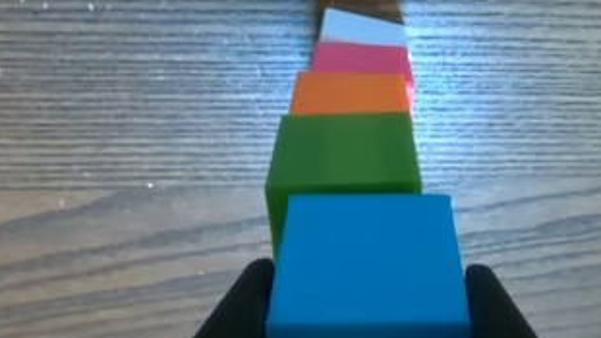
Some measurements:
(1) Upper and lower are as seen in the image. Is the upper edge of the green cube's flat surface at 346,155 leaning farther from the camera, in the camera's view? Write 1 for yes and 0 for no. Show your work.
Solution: Normal (right, down, forward): [-0.05, -0.78, -0.63]
Result: 1
